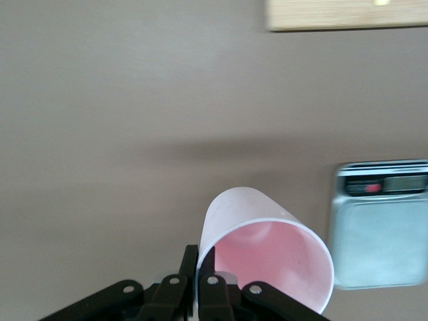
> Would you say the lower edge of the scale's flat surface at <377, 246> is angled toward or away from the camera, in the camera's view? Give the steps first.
Normal (right, down, forward): (0.03, 0.24, -0.97)
Result: Away
